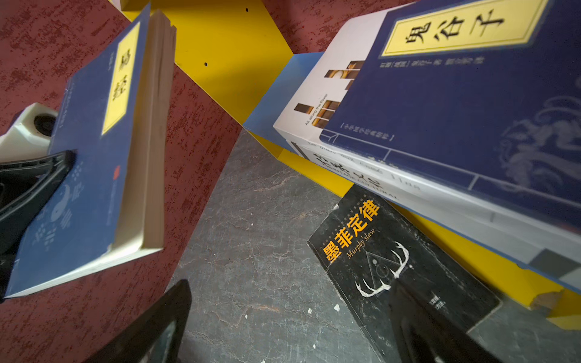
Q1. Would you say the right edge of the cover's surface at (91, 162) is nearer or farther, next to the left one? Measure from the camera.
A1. nearer

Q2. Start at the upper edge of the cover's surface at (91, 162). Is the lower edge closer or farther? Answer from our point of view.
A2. closer

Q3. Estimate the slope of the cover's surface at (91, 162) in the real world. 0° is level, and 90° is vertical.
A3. 16°

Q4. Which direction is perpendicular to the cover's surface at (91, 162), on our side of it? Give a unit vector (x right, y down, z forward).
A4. x=-0.44, y=-0.27, z=-0.86

